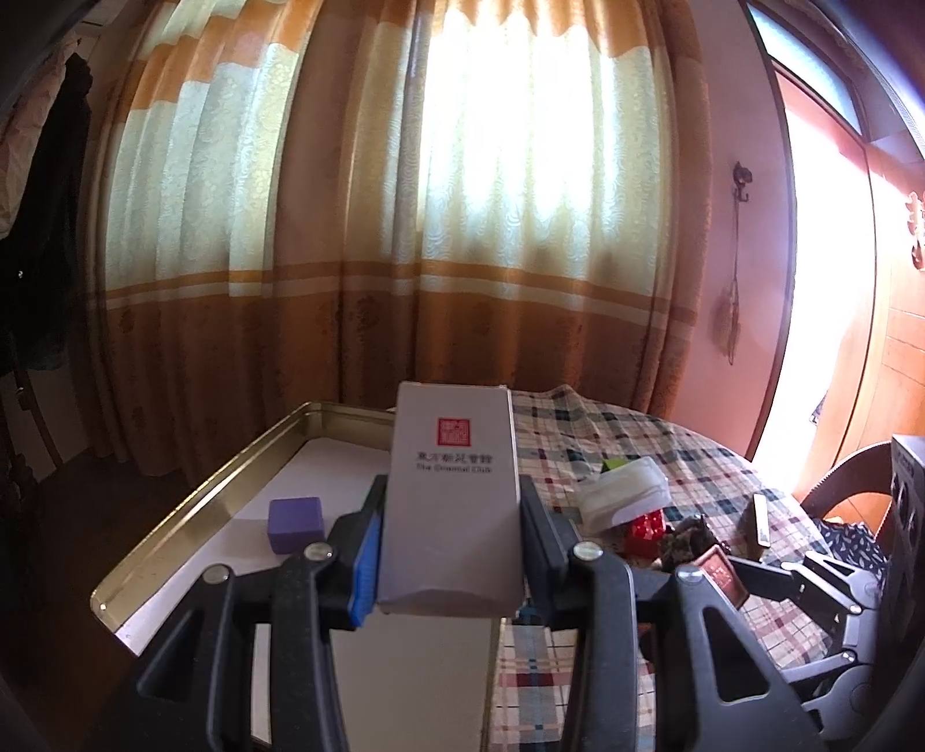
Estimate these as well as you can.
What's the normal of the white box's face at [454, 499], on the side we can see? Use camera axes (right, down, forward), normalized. [0.09, -0.66, -0.75]
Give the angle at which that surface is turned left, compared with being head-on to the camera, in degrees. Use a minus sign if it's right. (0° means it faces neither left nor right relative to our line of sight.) -4
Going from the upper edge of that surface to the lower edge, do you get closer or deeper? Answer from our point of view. closer
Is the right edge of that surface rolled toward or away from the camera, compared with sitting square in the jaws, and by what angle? away from the camera by 3°
